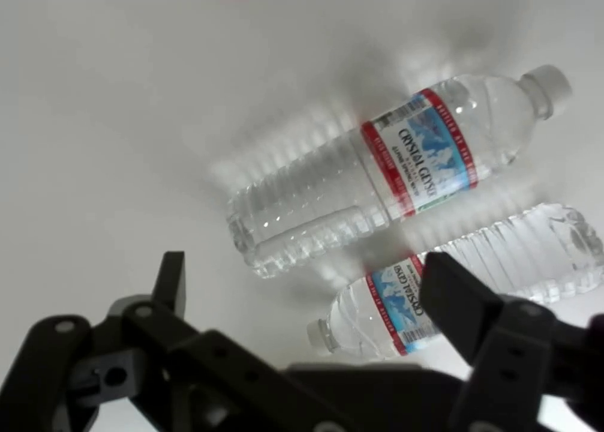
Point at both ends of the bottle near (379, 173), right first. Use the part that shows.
(564, 76) and (236, 248)

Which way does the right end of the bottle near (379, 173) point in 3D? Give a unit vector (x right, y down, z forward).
x=0.87, y=-0.46, z=-0.14

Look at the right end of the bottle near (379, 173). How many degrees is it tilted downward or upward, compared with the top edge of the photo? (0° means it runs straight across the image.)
28° up

